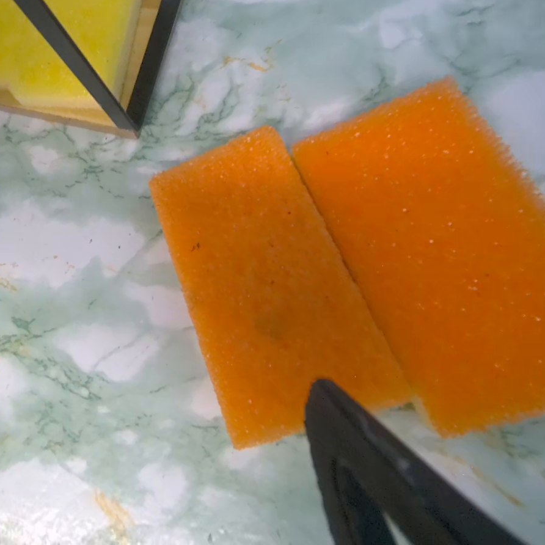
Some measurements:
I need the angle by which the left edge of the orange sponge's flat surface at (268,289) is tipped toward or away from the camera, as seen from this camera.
away by 2 degrees
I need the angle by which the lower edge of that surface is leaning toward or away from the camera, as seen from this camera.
toward by 5 degrees
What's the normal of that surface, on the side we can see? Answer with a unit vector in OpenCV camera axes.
x=-0.02, y=-0.12, z=-0.99
